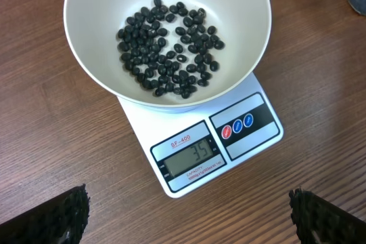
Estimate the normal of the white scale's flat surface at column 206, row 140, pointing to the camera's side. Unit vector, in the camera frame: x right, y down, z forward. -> [0.05, -0.09, -0.99]
